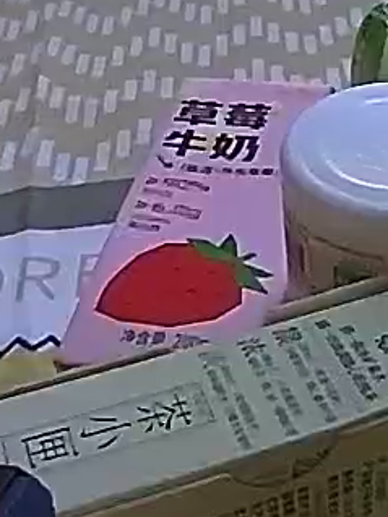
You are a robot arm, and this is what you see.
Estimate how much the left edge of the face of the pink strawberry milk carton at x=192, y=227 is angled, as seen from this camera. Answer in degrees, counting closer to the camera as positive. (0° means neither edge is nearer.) -9
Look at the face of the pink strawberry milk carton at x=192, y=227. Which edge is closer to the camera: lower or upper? lower
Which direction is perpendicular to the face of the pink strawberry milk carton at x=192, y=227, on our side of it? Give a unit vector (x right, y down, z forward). (-0.10, -0.76, -0.64)
